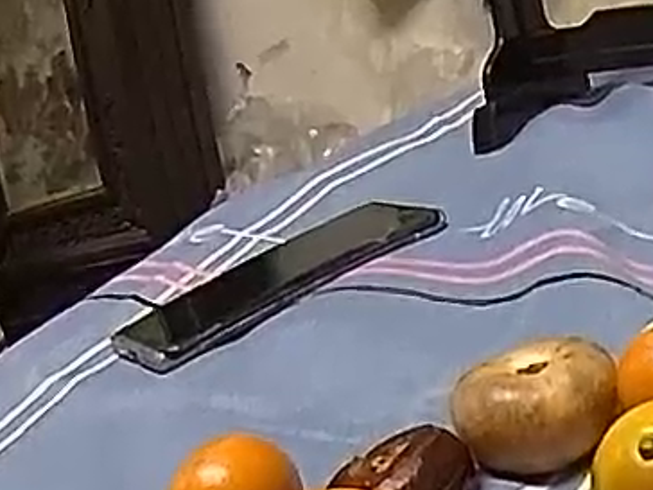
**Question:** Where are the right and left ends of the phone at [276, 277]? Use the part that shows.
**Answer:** [437, 201] and [121, 363]

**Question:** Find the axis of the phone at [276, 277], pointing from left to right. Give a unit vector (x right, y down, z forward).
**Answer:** [0.84, -0.38, 0.38]

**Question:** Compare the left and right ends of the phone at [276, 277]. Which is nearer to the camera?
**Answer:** Left

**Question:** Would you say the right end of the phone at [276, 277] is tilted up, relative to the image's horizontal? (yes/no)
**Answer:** Yes

